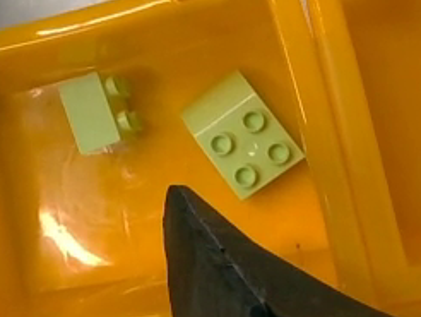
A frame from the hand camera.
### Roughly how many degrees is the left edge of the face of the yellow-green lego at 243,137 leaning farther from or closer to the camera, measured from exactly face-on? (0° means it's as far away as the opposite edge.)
7 deg farther

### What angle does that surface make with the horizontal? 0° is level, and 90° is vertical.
2 deg

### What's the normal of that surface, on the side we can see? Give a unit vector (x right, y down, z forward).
x=-0.17, y=0.05, z=-0.98

